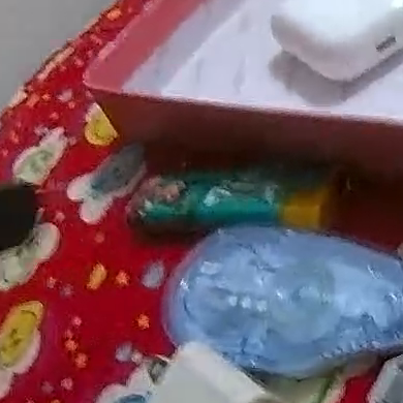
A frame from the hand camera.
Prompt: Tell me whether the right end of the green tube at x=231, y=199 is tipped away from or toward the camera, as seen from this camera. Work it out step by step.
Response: Ends: right x=333, y=193; left x=131, y=207
Axis, left to right (right, down, forward): [0.75, -0.04, -0.66]
Result: toward

